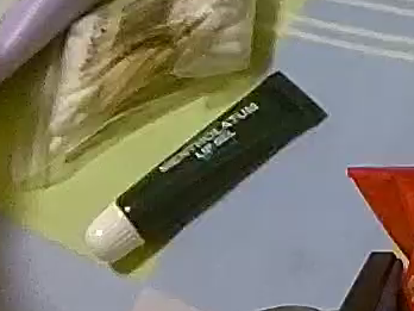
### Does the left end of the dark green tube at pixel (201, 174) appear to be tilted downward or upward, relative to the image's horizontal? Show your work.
Ends: left (97, 261); right (306, 87)
Result: Downward.

